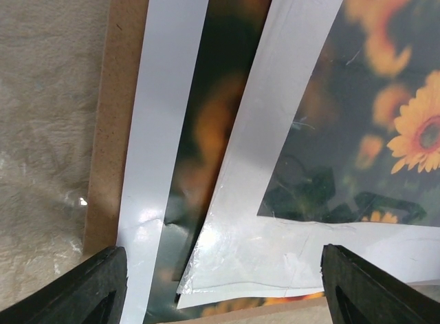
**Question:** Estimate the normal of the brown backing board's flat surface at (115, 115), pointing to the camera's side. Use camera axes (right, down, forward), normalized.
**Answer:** [0.33, 0.37, -0.87]

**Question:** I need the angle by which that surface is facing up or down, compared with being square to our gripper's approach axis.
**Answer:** up by 1 deg

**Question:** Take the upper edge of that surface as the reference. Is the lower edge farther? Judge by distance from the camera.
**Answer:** yes

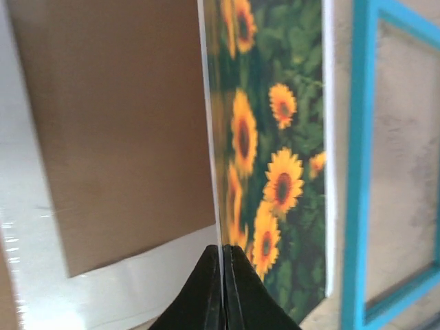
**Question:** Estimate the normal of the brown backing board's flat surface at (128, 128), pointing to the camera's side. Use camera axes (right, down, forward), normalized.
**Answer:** [0.54, 0.05, -0.84]

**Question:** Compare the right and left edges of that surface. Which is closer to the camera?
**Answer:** left

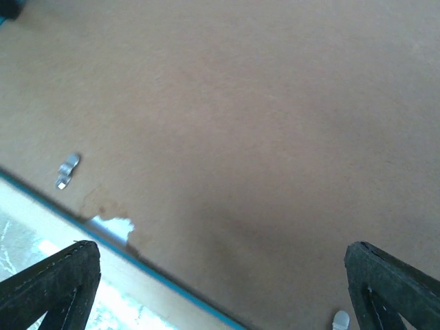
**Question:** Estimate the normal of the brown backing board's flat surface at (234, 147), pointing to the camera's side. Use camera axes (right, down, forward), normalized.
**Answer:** [-0.04, -0.23, -0.97]

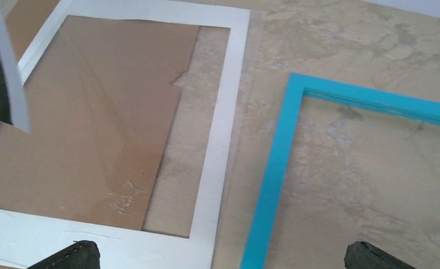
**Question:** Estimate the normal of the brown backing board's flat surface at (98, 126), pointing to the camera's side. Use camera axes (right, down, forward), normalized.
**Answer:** [-0.02, -0.54, -0.84]

